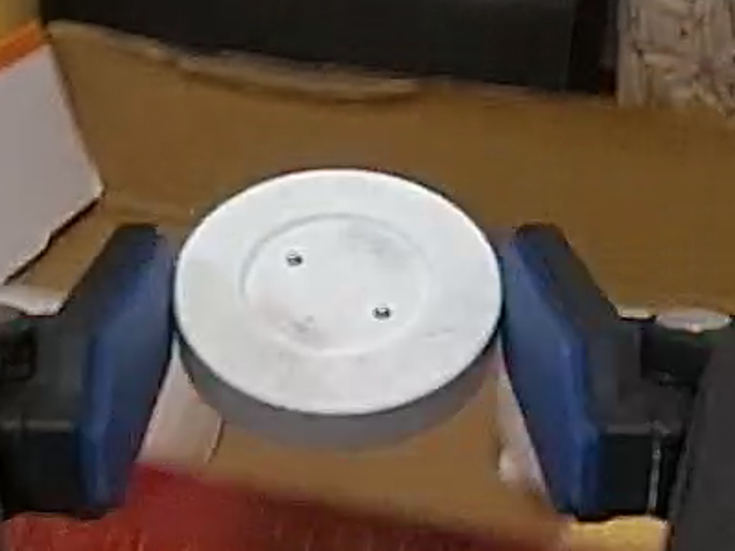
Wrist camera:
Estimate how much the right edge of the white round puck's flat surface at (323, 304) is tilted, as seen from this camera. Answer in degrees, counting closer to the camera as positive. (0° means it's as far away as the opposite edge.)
3

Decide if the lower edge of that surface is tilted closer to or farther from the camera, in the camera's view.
closer to the camera

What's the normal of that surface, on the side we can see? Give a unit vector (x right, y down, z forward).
[-0.02, -0.65, -0.76]

